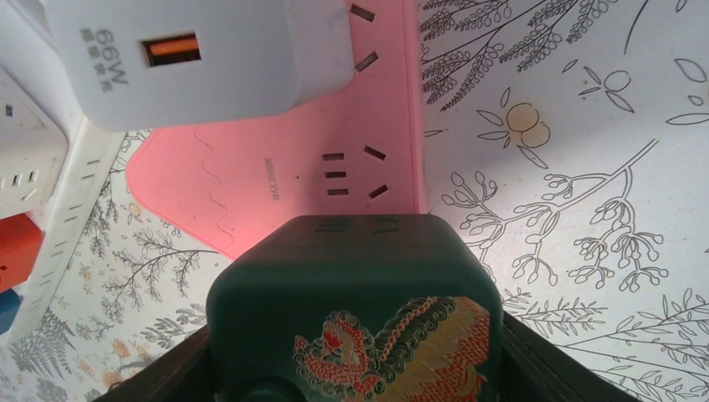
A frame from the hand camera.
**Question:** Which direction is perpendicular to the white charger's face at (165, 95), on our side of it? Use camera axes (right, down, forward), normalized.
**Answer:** x=-0.09, y=0.41, z=-0.91

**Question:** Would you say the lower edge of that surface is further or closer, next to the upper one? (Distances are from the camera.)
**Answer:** further

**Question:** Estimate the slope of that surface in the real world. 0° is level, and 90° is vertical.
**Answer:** 16°

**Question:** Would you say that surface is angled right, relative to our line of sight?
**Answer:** no

